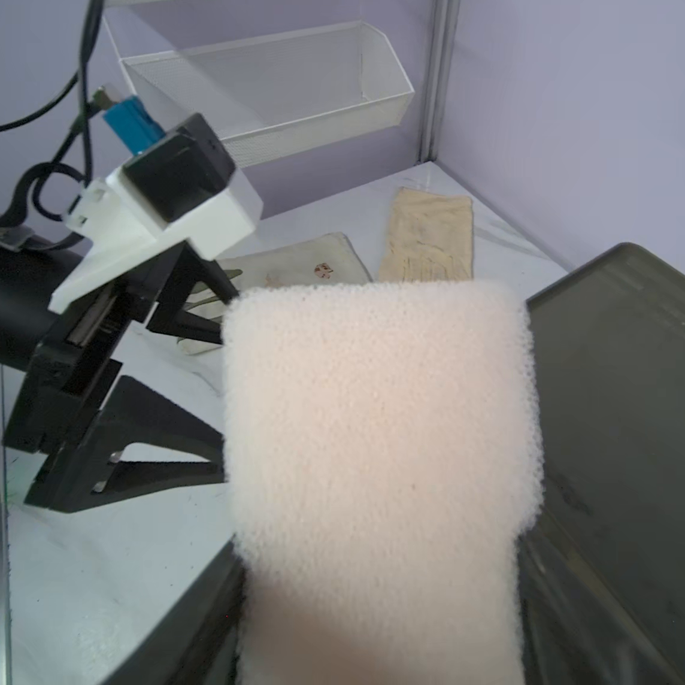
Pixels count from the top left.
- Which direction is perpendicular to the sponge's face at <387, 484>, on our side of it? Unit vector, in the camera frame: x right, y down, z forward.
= (-0.02, -0.08, -1.00)
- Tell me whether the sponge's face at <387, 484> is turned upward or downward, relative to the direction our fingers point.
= upward
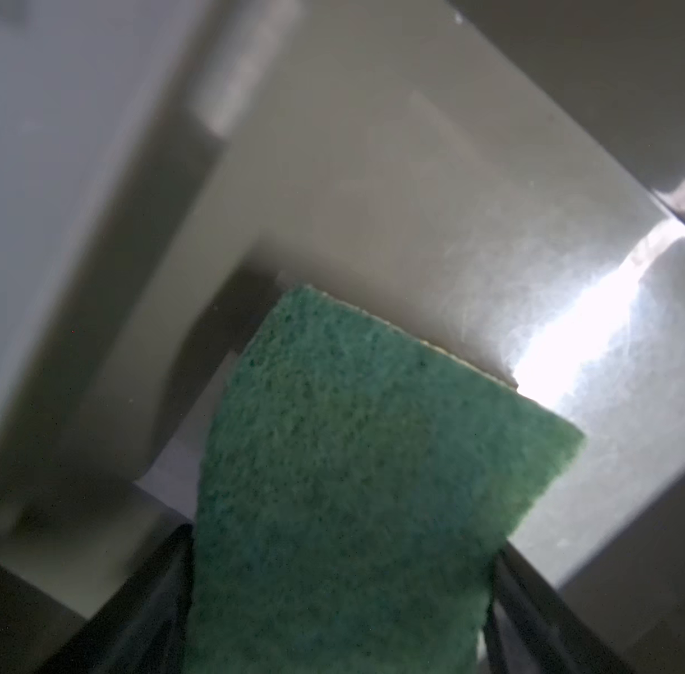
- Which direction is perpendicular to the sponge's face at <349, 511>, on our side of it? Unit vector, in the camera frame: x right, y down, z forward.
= (0.00, 0.07, -1.00)
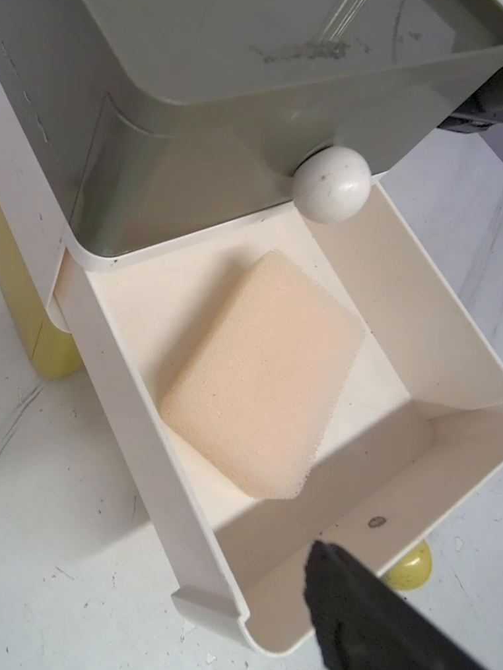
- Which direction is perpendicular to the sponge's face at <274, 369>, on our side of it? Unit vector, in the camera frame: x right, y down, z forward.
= (0.48, -0.34, -0.81)
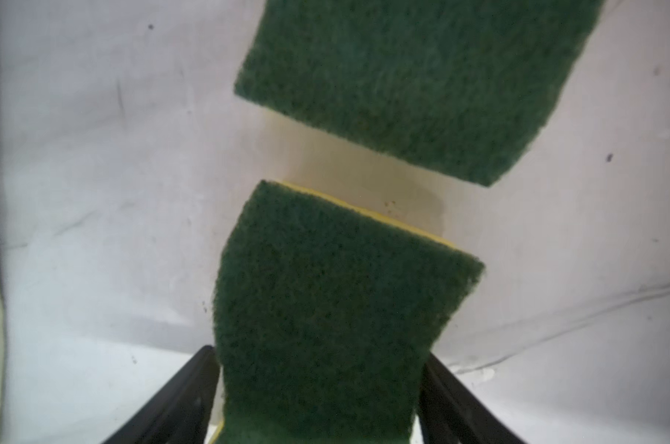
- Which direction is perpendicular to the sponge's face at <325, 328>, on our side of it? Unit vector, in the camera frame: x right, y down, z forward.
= (0.09, 0.25, -0.97)
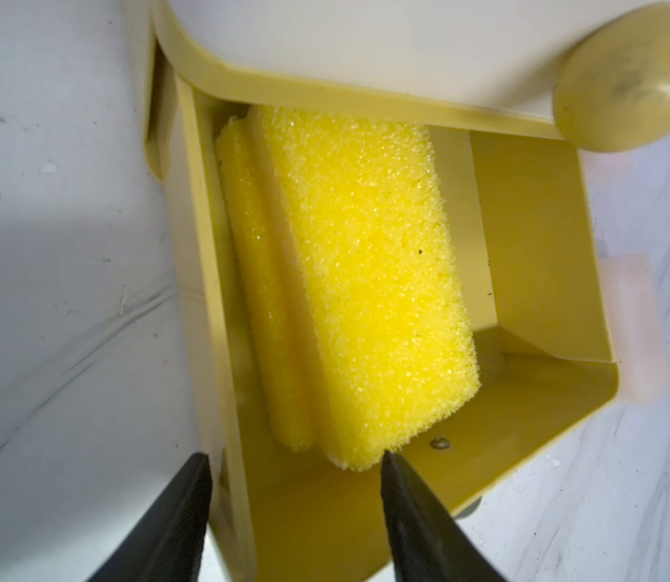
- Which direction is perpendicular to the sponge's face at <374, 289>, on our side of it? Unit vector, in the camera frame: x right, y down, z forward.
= (0.54, -0.07, -0.84)
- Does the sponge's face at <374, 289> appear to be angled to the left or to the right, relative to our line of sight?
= to the right
